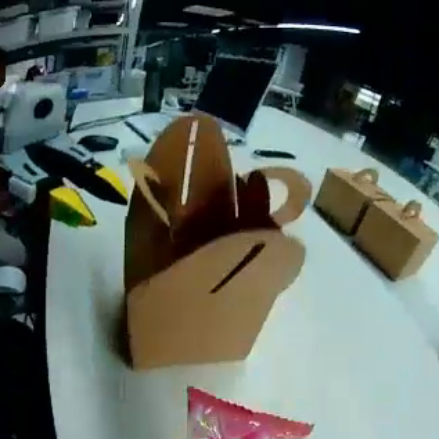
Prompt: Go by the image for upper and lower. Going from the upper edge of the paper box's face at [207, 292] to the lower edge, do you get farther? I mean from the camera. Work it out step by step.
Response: Normal (right, down, forward): [0.20, 0.52, -0.83]
Result: yes

